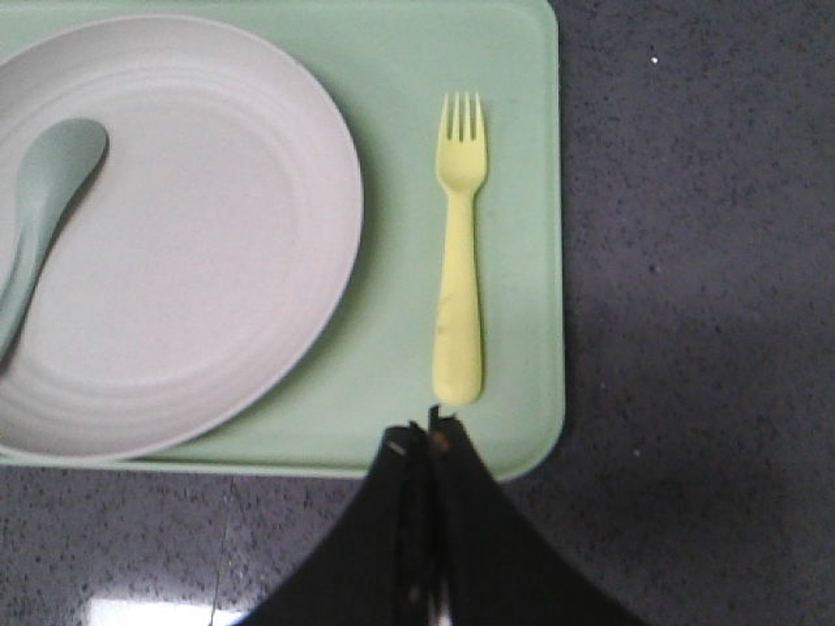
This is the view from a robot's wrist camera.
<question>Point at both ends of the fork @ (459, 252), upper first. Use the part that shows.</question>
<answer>(460, 93) and (457, 405)</answer>
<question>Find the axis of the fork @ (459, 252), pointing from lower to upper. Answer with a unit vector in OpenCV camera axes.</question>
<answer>(0.03, -0.94, 0.33)</answer>
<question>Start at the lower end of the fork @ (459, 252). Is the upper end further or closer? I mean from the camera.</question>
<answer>Further.</answer>
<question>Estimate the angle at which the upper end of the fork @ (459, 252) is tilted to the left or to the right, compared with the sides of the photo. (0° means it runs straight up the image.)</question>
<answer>Right by 1°.</answer>
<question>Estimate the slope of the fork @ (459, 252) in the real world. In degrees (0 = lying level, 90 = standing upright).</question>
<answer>2°.</answer>
